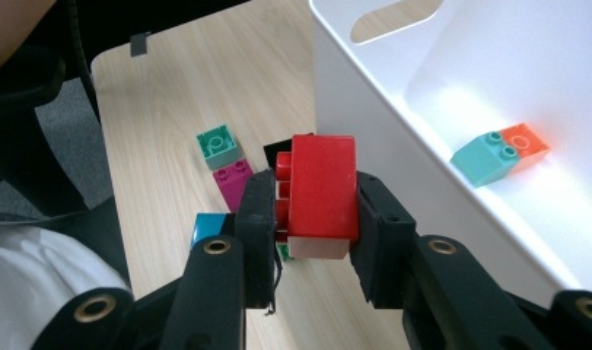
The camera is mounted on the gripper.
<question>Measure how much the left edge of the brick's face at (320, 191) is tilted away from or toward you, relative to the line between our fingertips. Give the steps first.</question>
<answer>Normal (right, down, forward): [0.01, -0.44, -0.90]
Line between the fingertips: [1.00, 0.01, 0.05]
Result: Away by 2 deg</answer>
